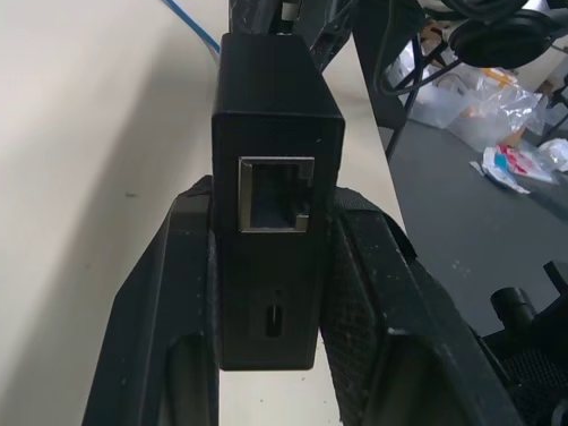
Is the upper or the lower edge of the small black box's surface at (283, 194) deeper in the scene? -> the lower edge
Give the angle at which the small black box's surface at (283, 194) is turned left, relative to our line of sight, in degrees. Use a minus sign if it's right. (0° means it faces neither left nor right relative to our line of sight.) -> -7
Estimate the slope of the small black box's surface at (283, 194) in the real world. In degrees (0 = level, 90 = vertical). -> 68 degrees
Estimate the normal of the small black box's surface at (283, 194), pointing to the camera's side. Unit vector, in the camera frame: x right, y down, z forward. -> x=0.12, y=0.38, z=-0.92
